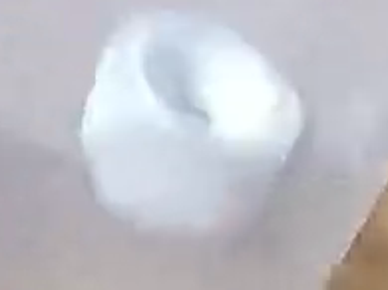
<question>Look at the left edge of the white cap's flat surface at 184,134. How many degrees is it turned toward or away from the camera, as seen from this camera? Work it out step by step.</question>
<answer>Normal (right, down, forward): [-0.05, 0.70, -0.71]
Result: Away from the camera by 5 degrees</answer>
